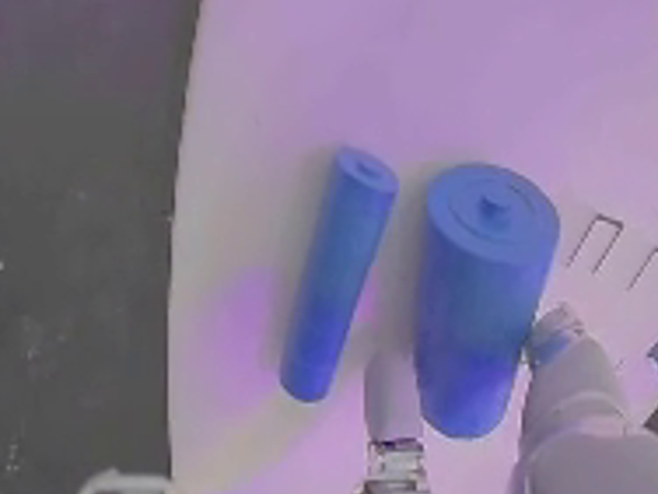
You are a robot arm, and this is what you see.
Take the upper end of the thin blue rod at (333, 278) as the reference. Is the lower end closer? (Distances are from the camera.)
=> no
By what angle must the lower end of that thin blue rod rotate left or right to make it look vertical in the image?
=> turn it 16° right
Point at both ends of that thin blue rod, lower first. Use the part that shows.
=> (300, 400) and (371, 156)
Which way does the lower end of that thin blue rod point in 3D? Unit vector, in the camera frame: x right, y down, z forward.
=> x=-0.29, y=0.83, z=0.48
